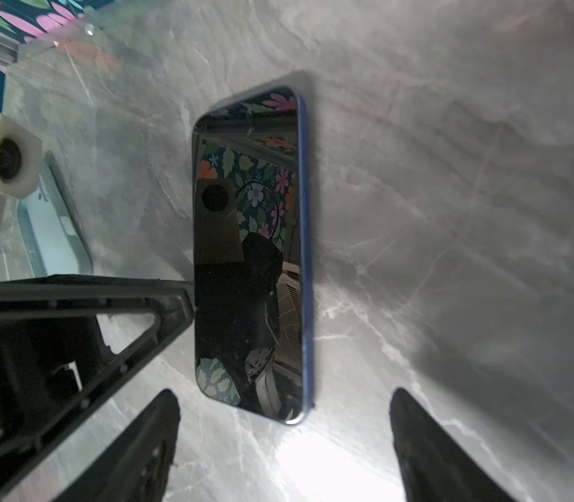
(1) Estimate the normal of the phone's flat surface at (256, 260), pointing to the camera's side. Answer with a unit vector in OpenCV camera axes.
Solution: (-0.44, 0.00, -0.90)
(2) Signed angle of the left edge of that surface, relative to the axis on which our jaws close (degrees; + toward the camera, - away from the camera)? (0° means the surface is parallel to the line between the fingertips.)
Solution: -28
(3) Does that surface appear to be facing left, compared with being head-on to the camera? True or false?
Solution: true
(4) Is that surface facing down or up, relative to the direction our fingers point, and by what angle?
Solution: up by 28 degrees
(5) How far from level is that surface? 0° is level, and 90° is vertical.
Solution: 3 degrees
